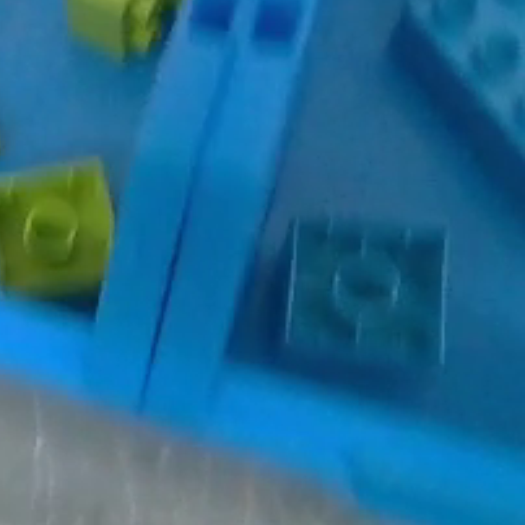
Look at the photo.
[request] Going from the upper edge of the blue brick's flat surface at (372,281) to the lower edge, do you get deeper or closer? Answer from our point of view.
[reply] Closer.
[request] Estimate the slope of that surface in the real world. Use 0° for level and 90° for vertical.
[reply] 2 degrees.
